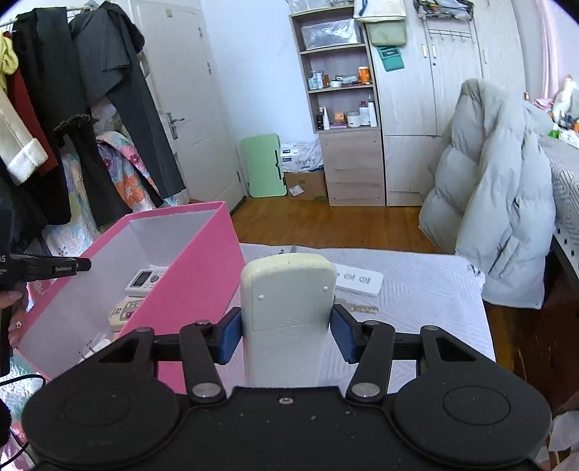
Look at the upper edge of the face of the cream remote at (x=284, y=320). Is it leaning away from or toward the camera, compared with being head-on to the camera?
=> Toward the camera
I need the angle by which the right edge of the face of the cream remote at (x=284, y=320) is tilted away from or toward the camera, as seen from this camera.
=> Away from the camera by 16 degrees
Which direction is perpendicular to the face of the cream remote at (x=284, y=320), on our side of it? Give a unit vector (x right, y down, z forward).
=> x=0.24, y=0.30, z=-0.92
